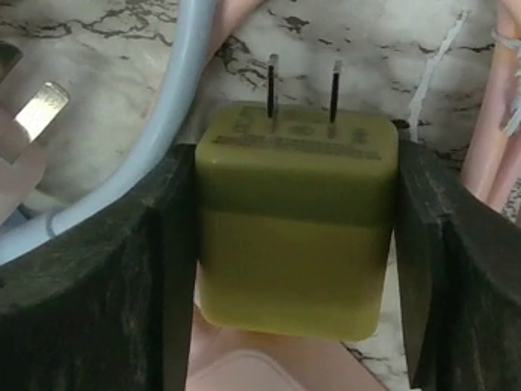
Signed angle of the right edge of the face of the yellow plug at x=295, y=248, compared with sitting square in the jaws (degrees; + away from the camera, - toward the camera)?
-4
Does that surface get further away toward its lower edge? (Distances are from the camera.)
Yes
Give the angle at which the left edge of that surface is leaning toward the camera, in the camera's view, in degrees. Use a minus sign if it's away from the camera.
-8
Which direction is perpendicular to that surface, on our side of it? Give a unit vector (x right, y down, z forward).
[-0.16, 0.49, -0.86]
